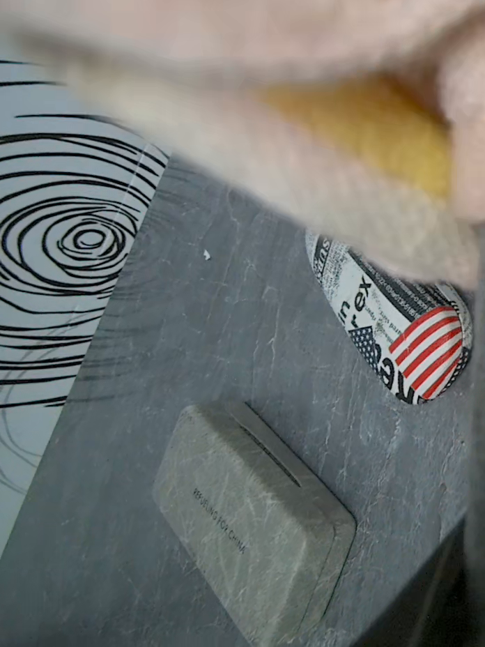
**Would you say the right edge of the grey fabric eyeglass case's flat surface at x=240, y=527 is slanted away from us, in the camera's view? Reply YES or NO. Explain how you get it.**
Normal (right, down, forward): [-0.89, -0.10, -0.45]
Result: NO

